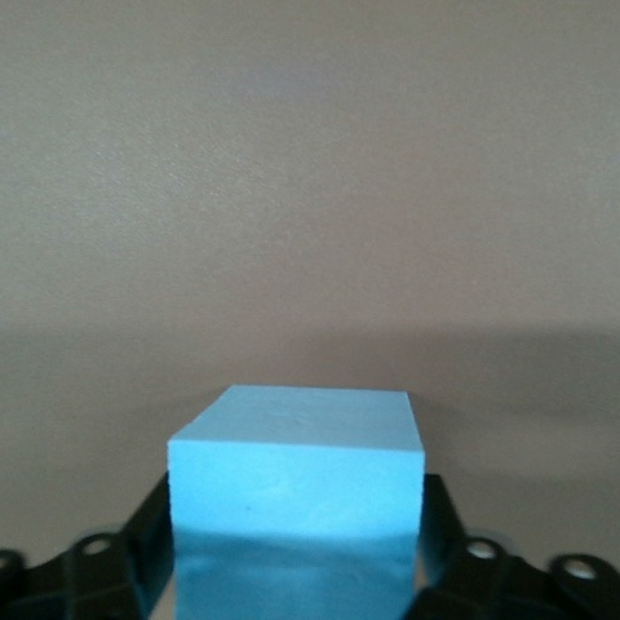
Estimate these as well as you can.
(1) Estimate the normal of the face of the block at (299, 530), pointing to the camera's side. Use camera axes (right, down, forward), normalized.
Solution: (-0.08, 0.15, -0.99)
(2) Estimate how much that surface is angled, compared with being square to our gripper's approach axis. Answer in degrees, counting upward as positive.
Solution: -2
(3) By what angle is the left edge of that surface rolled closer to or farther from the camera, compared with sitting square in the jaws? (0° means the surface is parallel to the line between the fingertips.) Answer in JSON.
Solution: {"direction": "farther", "degrees": 2}
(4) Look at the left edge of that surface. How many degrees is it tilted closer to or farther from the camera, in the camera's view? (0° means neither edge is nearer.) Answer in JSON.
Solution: {"direction": "farther", "degrees": 6}
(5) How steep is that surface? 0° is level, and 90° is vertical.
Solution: 4 degrees
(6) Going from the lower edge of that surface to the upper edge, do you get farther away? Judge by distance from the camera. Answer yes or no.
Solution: no
